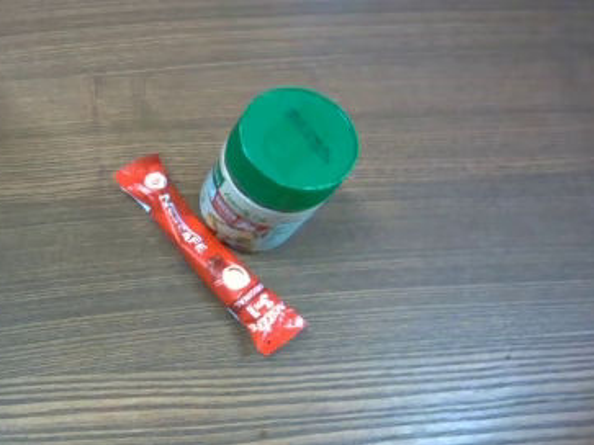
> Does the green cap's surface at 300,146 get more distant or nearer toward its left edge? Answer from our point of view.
Nearer.
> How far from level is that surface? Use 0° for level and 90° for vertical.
2°.
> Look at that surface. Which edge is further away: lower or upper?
Upper.
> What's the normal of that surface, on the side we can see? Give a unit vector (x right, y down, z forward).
x=0.37, y=-0.41, z=-0.83
